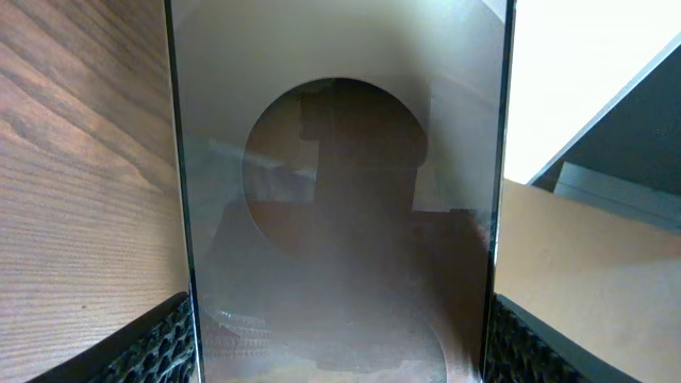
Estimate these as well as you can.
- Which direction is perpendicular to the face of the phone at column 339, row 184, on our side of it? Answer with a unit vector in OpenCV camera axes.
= x=0.00, y=0.26, z=-0.97
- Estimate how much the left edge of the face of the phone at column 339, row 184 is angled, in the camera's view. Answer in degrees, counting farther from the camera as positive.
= 0
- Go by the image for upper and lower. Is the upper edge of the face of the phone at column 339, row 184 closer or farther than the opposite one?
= Closer.
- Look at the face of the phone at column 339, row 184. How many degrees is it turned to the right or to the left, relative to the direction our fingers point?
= To the right by 1°.
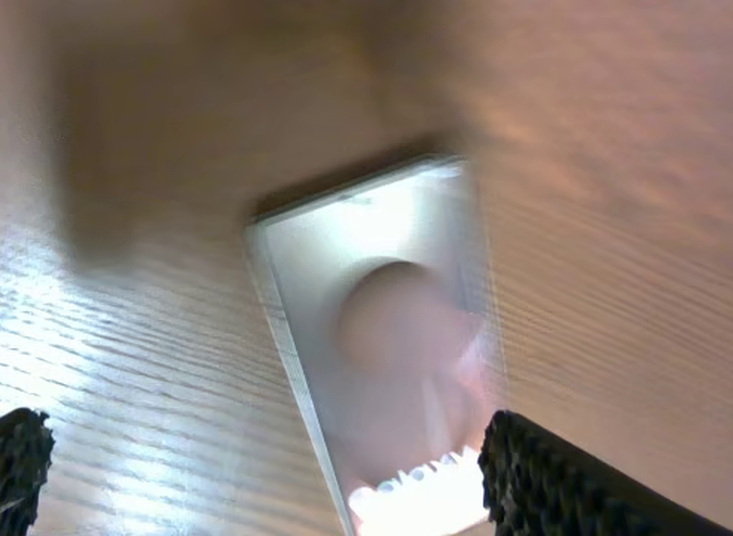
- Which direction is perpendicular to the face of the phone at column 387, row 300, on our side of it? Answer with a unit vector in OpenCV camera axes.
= x=0.42, y=0.33, z=-0.84
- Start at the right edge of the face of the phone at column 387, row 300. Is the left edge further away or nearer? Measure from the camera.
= Nearer.
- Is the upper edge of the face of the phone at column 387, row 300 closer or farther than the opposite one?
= Closer.
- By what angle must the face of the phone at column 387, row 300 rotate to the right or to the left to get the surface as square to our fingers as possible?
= Turn it to the left by 15°.
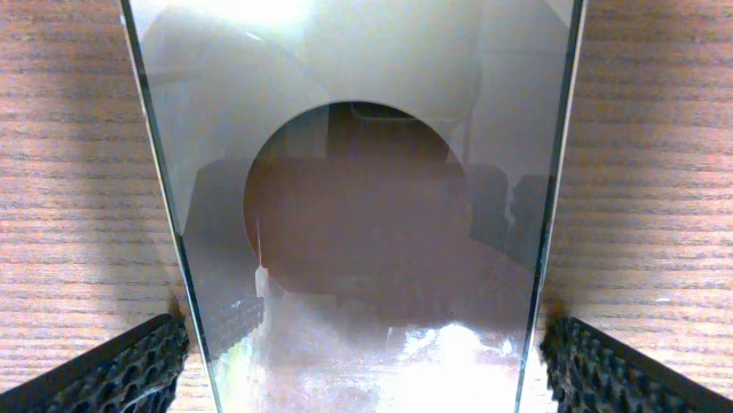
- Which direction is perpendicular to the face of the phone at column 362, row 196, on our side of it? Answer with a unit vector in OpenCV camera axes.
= x=-0.04, y=0.37, z=-0.93
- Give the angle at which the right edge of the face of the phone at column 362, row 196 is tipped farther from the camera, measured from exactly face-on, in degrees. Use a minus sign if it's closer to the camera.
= -3
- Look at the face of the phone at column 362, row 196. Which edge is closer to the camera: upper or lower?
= The upper edge.
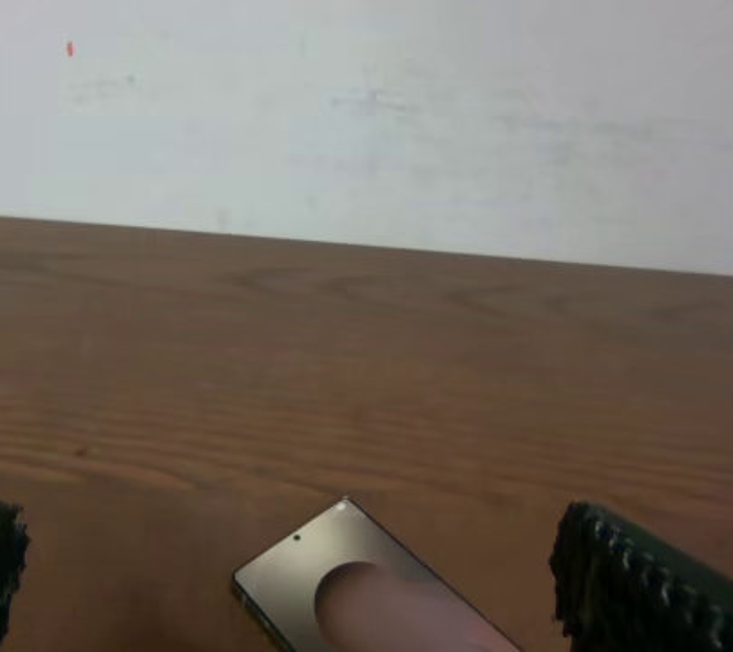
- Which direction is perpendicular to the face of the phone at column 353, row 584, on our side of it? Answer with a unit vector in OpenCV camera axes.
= x=0.17, y=-0.82, z=-0.55
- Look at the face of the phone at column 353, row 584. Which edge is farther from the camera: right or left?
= The right edge.
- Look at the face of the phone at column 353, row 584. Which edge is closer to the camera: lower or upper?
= The lower edge.
